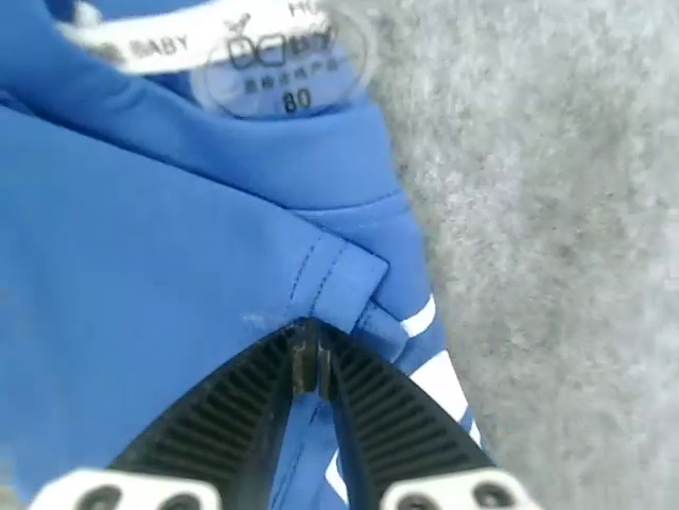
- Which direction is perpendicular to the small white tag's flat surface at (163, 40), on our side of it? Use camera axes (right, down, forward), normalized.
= x=0.04, y=0.46, z=-0.89
